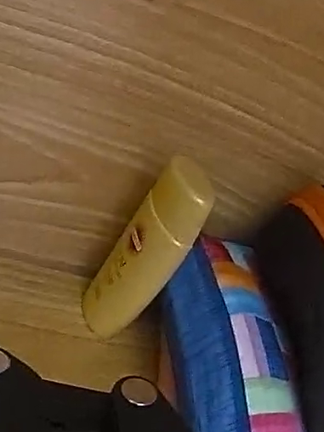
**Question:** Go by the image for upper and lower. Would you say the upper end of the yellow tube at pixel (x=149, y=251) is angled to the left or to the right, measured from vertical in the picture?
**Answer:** to the right

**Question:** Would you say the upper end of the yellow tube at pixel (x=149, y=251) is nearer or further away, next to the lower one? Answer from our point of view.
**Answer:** nearer

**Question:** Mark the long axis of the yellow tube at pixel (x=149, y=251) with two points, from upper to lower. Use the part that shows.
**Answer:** (x=198, y=165) and (x=91, y=333)

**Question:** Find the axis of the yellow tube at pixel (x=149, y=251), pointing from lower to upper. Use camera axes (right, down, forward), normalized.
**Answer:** (0.49, -0.76, -0.43)

